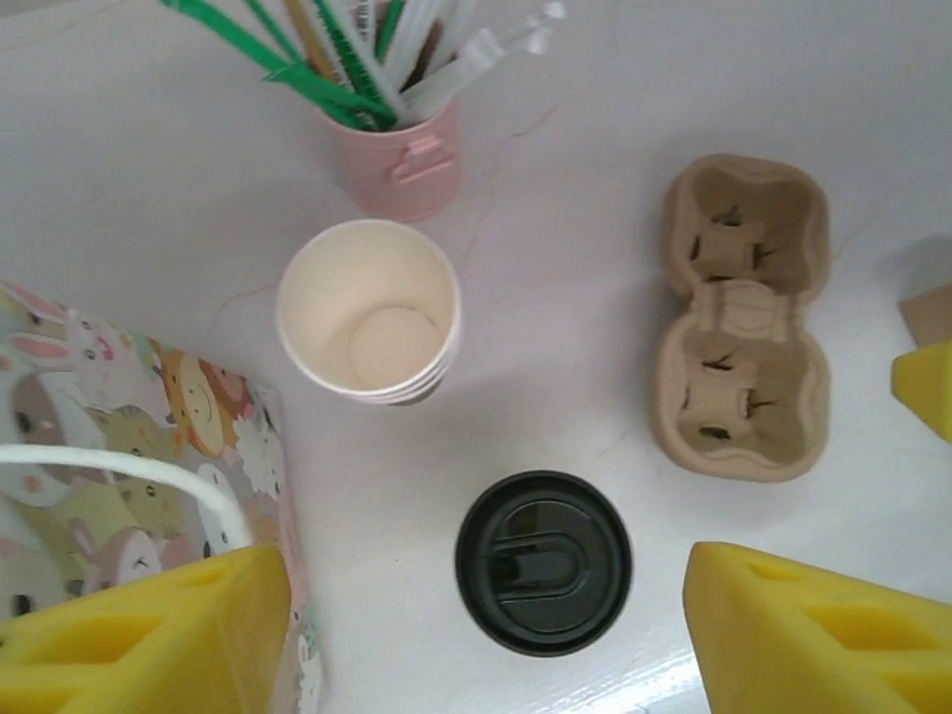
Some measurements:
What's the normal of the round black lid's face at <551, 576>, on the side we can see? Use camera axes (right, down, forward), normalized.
(0.06, -0.22, -0.97)
